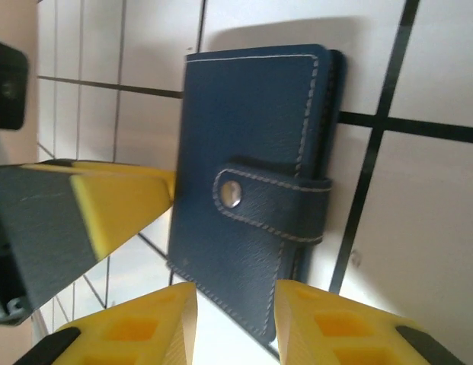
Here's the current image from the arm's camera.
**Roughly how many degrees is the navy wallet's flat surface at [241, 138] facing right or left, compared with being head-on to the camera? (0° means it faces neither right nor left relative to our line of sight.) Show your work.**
Normal (right, down, forward): x=-0.69, y=0.04, z=-0.72
Result: 43° left

